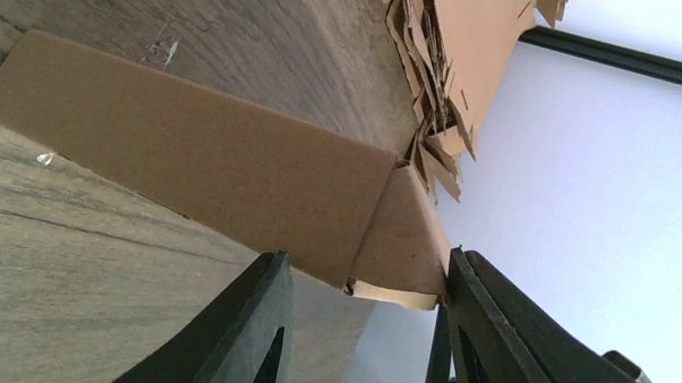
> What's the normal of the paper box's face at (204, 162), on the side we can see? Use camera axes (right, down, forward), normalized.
[-0.22, -0.30, -0.93]
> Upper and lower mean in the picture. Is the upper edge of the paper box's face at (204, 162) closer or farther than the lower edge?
farther
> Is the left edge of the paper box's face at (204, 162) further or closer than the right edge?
further
